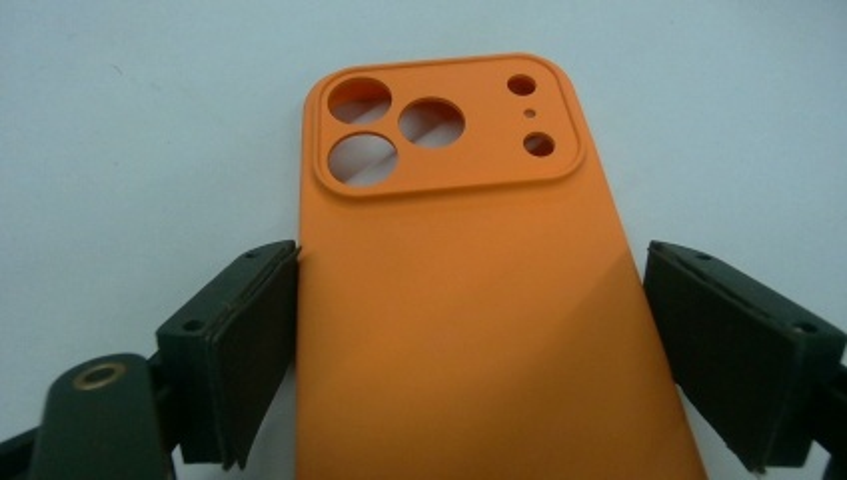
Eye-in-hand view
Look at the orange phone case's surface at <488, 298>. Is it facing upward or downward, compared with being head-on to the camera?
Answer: upward
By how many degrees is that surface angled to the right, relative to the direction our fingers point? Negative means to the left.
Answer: 0
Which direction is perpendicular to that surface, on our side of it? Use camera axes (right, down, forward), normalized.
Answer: x=0.00, y=-0.39, z=-0.92
